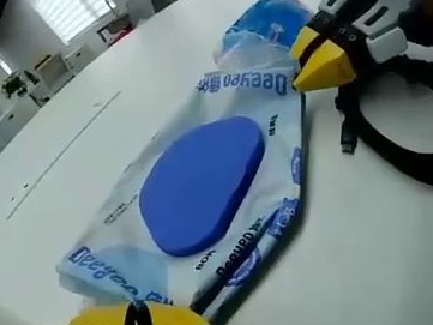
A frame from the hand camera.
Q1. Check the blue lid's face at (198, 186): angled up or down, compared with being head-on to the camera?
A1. Up

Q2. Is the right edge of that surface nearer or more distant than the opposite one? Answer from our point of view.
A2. Nearer

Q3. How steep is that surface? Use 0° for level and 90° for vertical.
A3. 3 deg

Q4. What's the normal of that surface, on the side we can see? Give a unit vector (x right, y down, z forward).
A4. x=-0.29, y=-0.67, z=-0.68

